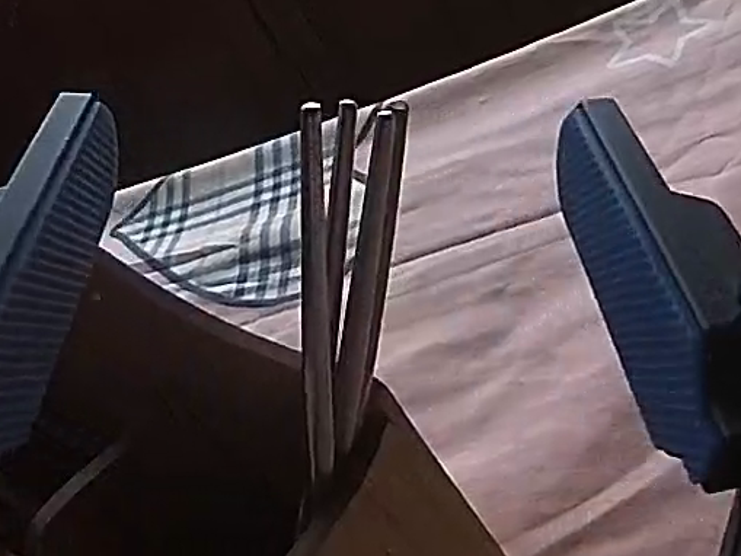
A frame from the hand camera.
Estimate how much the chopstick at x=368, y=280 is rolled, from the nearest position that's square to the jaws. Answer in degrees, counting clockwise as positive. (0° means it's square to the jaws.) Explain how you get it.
Ends: upper x=394, y=101; lower x=340, y=456
Axis, lower to upper (right, down, forward): x=0.11, y=-0.79, z=-0.60
Fingers: x=-0.04, y=-0.65, z=0.76
Result: 5
